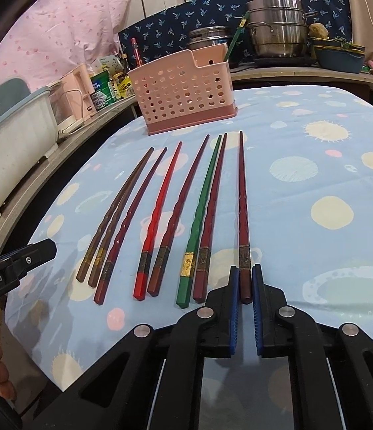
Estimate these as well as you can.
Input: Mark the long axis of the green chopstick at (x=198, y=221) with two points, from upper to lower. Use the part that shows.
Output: (x=220, y=135) and (x=181, y=308)
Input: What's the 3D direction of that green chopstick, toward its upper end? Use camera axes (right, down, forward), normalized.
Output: x=0.21, y=-0.71, z=0.67
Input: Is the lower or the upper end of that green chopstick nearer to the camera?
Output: The lower end
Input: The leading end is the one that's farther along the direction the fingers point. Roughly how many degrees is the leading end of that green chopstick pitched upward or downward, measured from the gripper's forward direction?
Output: 33 degrees upward
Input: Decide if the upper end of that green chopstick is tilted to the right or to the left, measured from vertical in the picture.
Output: To the right
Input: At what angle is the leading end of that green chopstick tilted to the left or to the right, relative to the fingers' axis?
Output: 1 degree to the right
